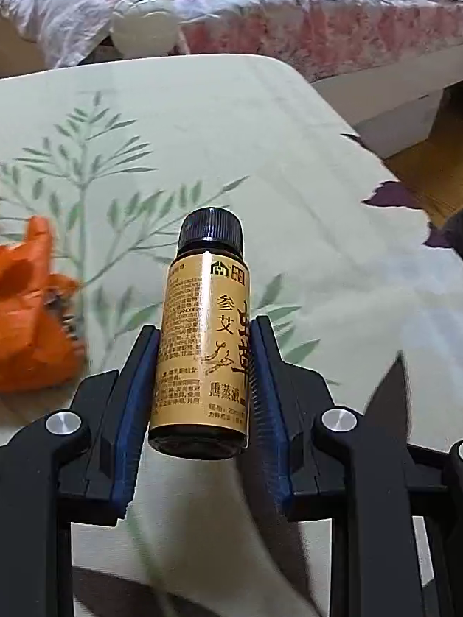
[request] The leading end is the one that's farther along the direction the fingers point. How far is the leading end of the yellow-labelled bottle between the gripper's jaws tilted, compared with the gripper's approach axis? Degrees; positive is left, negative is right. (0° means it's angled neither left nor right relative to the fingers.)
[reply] -5
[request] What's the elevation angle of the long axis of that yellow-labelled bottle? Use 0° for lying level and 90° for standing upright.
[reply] 5 degrees
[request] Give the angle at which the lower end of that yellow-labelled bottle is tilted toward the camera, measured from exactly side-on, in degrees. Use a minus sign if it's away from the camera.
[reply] 31
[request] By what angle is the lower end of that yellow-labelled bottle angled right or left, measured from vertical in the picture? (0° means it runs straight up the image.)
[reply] left by 4 degrees
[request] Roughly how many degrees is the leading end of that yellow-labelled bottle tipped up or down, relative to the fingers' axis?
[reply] up by 33 degrees
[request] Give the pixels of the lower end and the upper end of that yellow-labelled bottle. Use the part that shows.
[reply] (x=193, y=458) and (x=211, y=207)
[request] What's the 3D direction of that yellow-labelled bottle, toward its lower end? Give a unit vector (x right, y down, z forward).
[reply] [-0.02, 0.85, -0.52]
